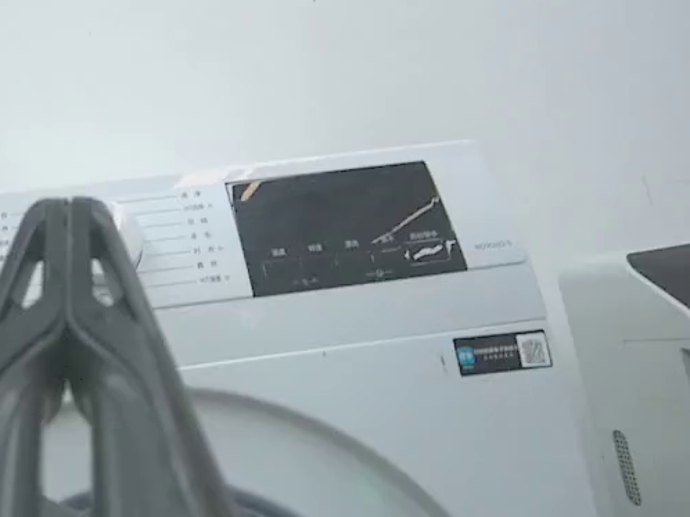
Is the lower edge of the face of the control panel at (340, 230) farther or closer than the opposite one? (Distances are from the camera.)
closer
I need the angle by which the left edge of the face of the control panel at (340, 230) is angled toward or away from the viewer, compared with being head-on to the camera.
toward the viewer by 23 degrees
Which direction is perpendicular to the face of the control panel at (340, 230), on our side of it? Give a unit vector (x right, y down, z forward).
[0.38, -0.26, -0.89]
